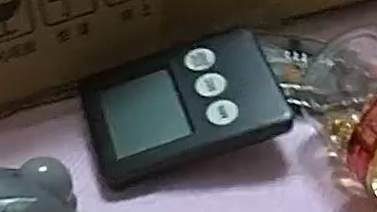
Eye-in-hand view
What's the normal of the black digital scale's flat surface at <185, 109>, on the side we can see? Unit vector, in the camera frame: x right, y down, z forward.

[-0.19, -0.64, -0.74]

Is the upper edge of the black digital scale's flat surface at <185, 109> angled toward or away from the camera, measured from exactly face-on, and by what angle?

41 degrees away

